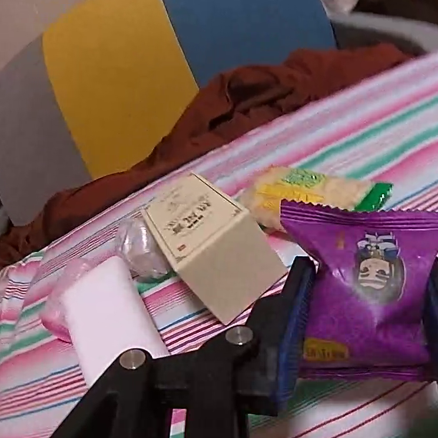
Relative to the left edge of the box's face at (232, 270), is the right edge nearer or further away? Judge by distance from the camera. further away
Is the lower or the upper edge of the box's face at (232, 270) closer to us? upper
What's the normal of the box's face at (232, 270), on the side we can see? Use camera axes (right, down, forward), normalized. [0.38, 0.30, -0.88]
